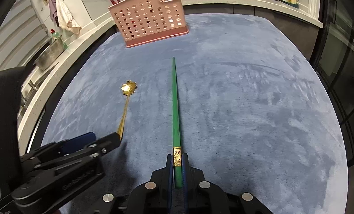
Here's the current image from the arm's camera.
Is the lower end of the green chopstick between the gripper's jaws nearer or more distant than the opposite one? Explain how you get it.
Ends: lower <178, 188>; upper <173, 57>
Axis, upper to lower (right, down, forward): (0.04, 0.68, -0.74)
Result: Nearer.

